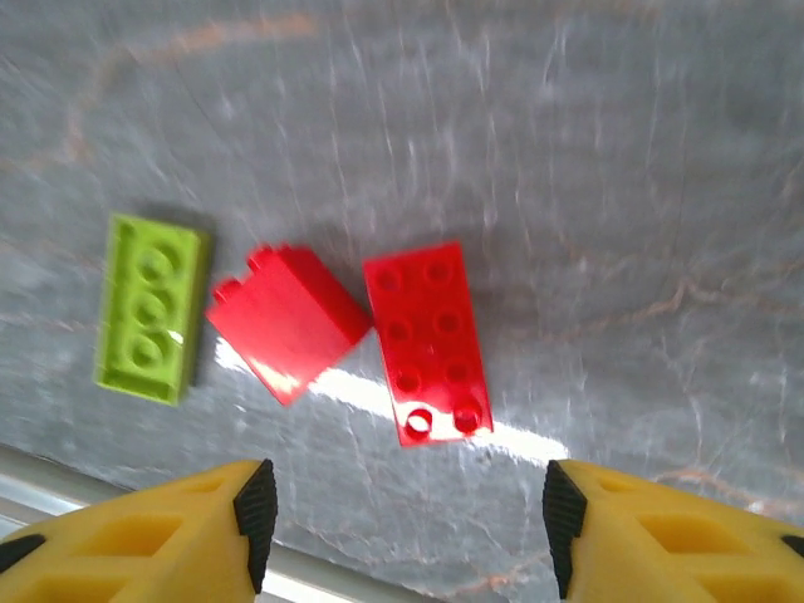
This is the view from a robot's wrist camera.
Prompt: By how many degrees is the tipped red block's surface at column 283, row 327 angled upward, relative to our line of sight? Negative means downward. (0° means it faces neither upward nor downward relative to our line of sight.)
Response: -12

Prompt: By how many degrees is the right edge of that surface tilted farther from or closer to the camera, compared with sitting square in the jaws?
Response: Closer by 7°.

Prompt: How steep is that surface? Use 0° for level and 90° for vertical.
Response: 0°.

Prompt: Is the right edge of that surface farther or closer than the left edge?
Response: Closer.

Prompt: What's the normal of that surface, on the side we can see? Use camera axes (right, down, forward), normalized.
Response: x=-0.13, y=0.15, z=-0.98

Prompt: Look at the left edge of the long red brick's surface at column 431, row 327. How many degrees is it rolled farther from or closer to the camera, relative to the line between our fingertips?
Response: Farther by 5°.

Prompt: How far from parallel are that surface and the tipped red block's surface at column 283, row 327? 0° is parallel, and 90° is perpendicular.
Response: 2°.

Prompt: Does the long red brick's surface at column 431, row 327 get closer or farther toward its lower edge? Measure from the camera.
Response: Farther.

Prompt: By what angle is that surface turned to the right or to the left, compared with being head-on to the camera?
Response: Left by 3°.

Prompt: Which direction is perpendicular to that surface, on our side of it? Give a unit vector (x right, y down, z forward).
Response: x=-0.10, y=0.18, z=-0.98

